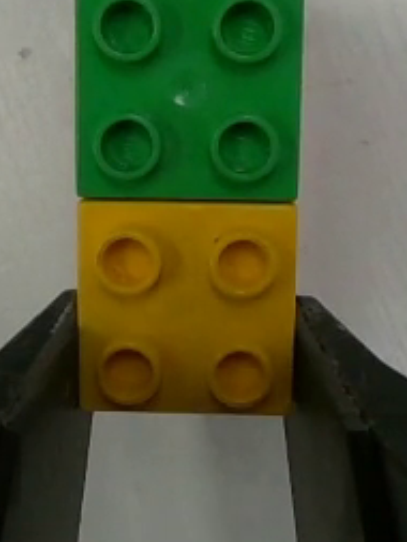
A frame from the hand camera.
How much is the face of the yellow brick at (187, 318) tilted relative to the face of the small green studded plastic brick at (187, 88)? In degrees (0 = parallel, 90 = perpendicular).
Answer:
0°
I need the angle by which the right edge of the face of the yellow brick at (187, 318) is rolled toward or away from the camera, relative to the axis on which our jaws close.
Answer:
0°
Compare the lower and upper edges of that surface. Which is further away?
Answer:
lower
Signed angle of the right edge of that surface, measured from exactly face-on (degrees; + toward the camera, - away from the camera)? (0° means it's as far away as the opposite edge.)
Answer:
0
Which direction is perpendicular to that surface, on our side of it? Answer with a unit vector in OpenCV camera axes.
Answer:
x=0.01, y=0.22, z=-0.97
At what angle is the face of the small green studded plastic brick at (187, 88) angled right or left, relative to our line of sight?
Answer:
0°
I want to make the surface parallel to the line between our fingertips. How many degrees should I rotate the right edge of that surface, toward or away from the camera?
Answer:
0°
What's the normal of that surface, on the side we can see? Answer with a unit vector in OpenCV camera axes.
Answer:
x=0.01, y=0.22, z=-0.97
